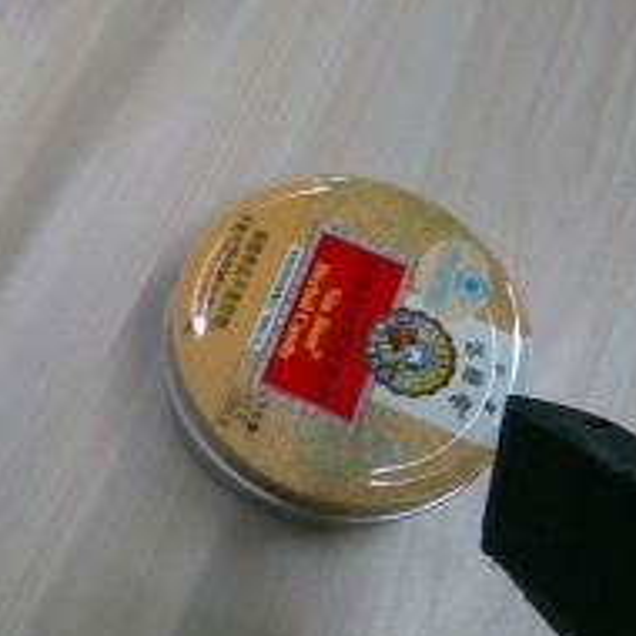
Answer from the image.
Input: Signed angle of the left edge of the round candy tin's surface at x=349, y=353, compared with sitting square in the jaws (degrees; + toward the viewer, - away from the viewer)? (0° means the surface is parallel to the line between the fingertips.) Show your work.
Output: Normal (right, down, forward): x=0.26, y=-0.44, z=-0.86
Line between the fingertips: x=0.97, y=0.01, z=0.23
Result: 3
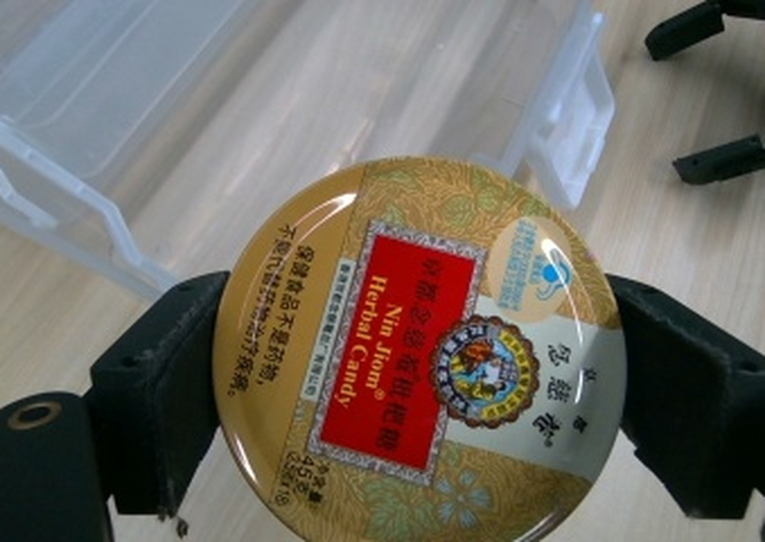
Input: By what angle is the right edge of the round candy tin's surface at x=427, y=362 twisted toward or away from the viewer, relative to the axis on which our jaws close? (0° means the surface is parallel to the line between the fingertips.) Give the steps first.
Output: Normal (right, down, forward): x=0.00, y=-0.10, z=-0.99
Line between the fingertips: x=1.00, y=0.00, z=0.03
Result: 2° toward.
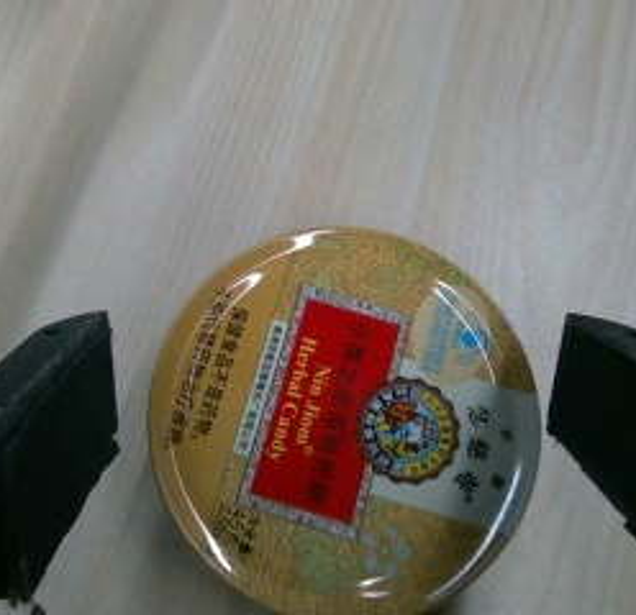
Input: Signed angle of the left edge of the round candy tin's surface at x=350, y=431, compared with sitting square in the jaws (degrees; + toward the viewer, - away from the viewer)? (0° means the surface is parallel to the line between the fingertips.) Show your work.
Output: Normal (right, down, forward): x=0.08, y=-0.25, z=-0.96
Line between the fingertips: x=1.00, y=0.00, z=0.06
Result: 1
